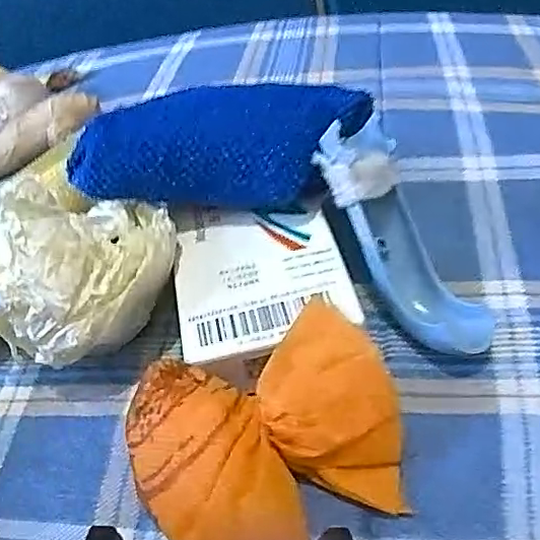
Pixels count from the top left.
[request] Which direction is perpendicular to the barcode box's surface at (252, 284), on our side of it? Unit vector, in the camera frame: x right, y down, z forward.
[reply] x=-0.16, y=-0.72, z=-0.68
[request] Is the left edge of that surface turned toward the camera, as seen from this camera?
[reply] nope
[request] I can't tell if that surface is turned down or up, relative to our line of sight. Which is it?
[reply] up
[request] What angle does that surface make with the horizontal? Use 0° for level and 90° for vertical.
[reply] 0°
